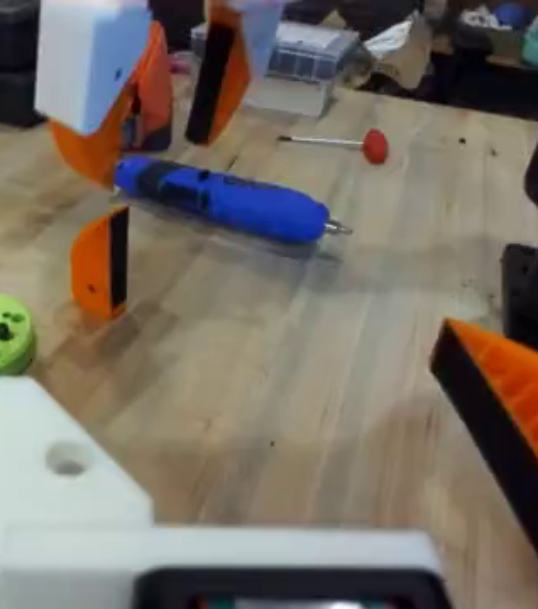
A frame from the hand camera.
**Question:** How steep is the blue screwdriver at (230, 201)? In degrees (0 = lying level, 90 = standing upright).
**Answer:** 1°

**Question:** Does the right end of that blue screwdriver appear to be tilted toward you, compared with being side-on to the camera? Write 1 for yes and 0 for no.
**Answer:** 1

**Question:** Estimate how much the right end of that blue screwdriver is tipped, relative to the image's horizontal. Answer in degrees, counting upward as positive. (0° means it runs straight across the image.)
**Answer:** -16

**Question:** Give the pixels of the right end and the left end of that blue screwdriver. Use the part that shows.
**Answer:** (349, 235) and (115, 168)

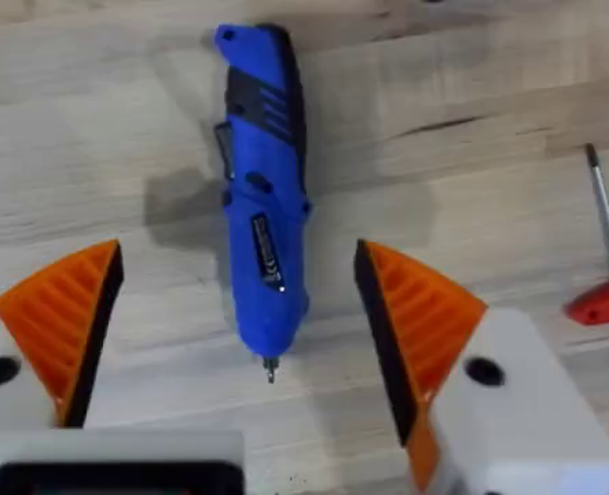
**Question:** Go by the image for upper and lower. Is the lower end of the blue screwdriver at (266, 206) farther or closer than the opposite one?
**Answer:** Farther

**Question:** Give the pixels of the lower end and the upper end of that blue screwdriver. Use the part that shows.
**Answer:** (271, 382) and (260, 22)

